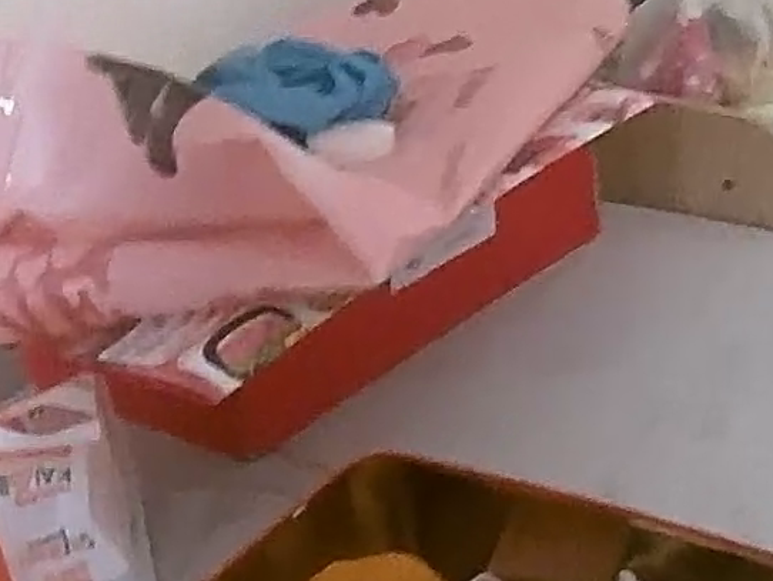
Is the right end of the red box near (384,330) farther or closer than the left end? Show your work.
Ends: right (612,191); left (164,484)
Axis, left to right (right, down, forward): x=0.69, y=-0.43, z=0.58
Result: Farther.
